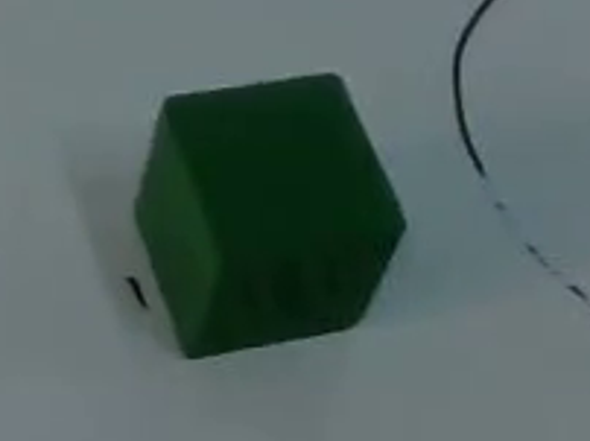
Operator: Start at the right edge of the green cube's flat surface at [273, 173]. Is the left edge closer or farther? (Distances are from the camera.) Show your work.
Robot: Normal (right, down, forward): [0.20, -0.57, -0.80]
Result: Closer.
